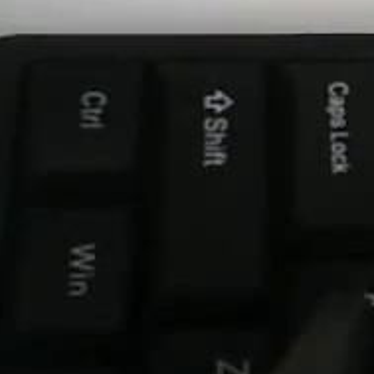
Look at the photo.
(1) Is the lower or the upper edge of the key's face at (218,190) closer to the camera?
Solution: lower
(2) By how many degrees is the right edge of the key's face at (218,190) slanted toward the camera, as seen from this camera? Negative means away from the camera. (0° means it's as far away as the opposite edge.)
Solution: 3
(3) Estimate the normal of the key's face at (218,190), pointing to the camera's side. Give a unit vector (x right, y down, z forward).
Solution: [-0.08, -0.39, -0.92]
